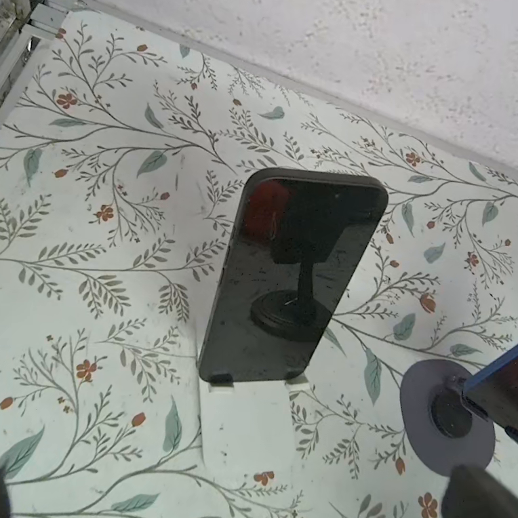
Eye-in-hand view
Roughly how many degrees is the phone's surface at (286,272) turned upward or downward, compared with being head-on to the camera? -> Downward by 46°
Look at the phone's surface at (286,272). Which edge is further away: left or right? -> The right edge
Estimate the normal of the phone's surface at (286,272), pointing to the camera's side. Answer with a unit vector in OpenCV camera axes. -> [0.20, 0.67, -0.71]
